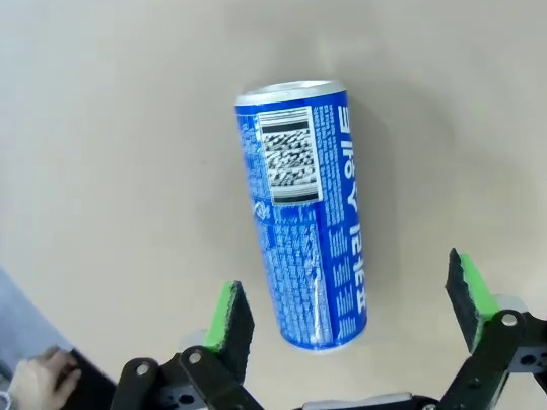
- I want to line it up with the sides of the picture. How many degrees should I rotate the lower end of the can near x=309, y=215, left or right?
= Turn it left by 8 deg
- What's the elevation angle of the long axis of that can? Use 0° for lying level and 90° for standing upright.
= 0 deg
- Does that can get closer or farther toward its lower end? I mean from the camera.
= Farther
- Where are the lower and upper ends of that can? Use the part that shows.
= x=328, y=349 and x=292, y=82
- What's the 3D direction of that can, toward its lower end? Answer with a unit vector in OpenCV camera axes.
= x=0.15, y=0.93, z=0.33
